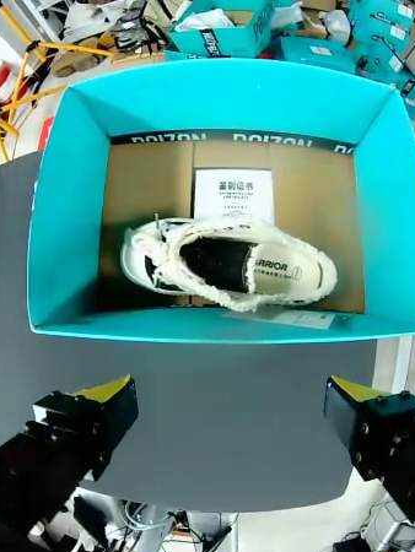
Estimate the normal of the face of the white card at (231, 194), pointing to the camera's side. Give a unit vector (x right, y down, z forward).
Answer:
[-0.11, -0.03, -0.99]
